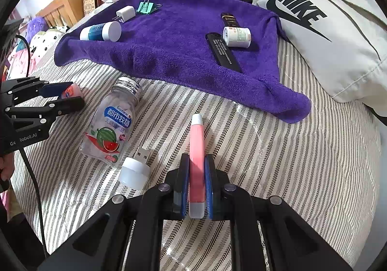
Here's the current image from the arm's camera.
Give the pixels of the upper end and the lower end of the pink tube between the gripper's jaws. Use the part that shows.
(197, 113) and (196, 218)

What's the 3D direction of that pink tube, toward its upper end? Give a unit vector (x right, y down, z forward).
x=0.02, y=-0.91, z=0.41

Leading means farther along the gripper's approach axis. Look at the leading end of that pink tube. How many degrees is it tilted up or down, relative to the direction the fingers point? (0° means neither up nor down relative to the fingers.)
46 deg up.

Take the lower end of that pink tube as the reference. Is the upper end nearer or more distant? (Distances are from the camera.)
More distant.

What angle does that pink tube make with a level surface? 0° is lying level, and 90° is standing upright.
5 deg.

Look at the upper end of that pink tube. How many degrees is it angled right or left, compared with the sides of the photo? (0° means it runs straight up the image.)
0 deg.

